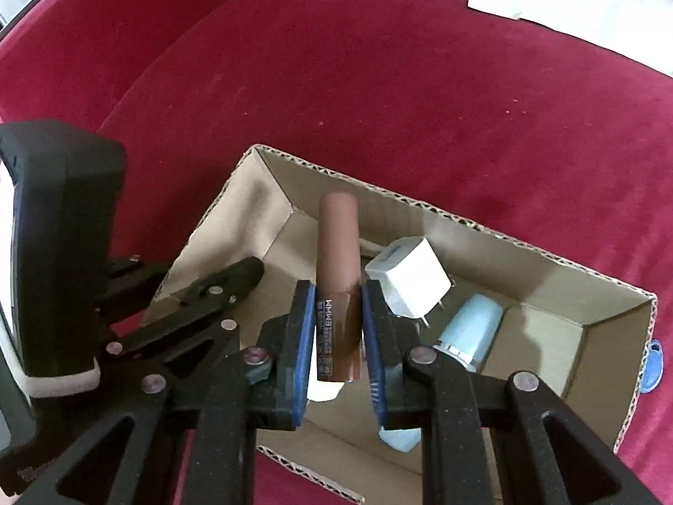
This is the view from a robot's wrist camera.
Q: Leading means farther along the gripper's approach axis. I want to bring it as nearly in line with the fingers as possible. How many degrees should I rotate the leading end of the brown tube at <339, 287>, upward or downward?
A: turn it 47 degrees downward
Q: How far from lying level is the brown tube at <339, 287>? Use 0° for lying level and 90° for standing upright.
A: 1 degree
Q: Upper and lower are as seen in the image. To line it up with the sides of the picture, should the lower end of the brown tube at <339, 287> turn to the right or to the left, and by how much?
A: turn it 1 degree to the left
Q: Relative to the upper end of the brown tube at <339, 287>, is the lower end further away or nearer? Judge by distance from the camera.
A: nearer
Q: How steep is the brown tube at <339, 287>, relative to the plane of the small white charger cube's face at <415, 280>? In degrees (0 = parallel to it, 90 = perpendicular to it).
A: 18 degrees
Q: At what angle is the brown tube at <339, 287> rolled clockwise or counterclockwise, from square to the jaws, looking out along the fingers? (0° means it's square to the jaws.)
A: 2 degrees counterclockwise
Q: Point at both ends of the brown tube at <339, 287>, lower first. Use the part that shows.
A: <341, 382> and <337, 191>
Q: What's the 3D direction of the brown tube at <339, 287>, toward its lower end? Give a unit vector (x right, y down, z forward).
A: (0.02, 0.94, -0.33)
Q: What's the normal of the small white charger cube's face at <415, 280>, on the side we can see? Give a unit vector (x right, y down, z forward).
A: (0.24, -0.02, -0.97)
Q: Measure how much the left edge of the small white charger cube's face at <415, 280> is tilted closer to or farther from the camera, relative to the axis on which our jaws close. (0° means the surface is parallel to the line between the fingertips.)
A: 14 degrees closer to the camera
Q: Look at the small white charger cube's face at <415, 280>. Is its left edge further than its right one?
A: no
